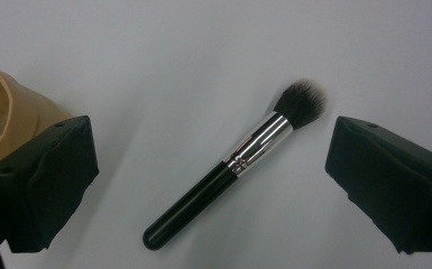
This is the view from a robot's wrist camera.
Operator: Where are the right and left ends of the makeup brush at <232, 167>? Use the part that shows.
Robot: <320, 87> and <145, 246>
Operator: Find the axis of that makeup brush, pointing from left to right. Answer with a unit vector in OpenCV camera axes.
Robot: x=0.74, y=-0.67, z=0.06
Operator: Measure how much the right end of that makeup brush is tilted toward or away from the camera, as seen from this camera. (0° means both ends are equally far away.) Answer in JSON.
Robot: {"direction": "away", "degrees": 1}
